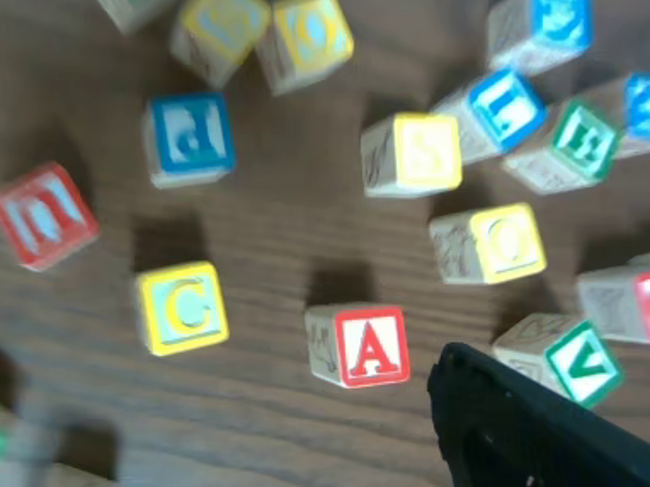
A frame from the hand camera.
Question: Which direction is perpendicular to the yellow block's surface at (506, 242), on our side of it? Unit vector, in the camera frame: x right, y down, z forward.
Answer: (0.43, -0.05, -0.90)

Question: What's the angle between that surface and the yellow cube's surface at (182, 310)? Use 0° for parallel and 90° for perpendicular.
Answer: 1°

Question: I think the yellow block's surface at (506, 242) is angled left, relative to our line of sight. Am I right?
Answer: no

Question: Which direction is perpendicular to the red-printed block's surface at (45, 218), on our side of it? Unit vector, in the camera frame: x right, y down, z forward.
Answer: (0.41, -0.06, -0.91)

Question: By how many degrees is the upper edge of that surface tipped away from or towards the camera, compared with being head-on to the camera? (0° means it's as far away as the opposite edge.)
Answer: away from the camera by 6°

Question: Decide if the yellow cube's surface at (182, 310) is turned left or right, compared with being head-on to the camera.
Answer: right

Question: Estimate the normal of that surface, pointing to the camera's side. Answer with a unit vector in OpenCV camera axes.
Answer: (0.43, -0.03, -0.90)

